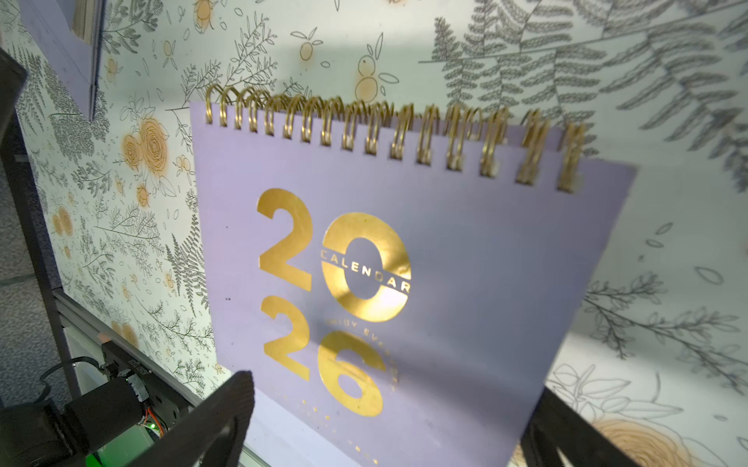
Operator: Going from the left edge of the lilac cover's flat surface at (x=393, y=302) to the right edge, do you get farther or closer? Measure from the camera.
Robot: Closer
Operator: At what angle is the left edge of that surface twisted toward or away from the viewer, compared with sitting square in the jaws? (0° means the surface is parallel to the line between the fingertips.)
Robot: 27° away from the viewer
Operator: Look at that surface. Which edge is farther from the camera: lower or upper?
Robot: The lower edge
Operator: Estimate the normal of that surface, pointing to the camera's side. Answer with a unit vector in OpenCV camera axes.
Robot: [-0.47, 0.24, -0.85]
